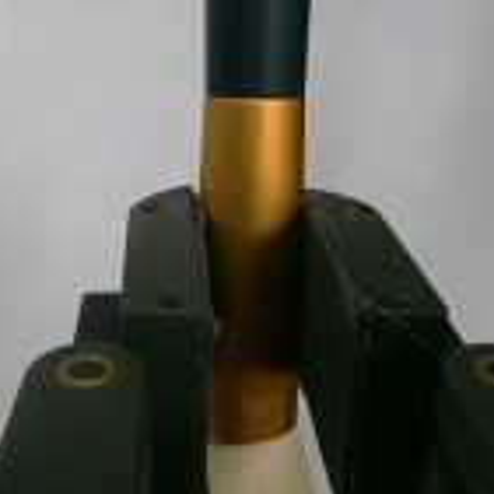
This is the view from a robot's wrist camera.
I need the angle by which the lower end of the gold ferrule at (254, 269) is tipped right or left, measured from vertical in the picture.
1 degree right
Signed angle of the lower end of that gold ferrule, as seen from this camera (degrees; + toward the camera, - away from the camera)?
-21
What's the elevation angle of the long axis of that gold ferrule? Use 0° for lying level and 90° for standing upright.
38 degrees
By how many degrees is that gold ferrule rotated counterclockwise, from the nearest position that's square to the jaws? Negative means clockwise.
3
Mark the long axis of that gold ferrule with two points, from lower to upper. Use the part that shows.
(258, 443) and (250, 98)
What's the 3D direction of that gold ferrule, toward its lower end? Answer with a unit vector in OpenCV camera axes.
[0.03, 0.95, 0.32]
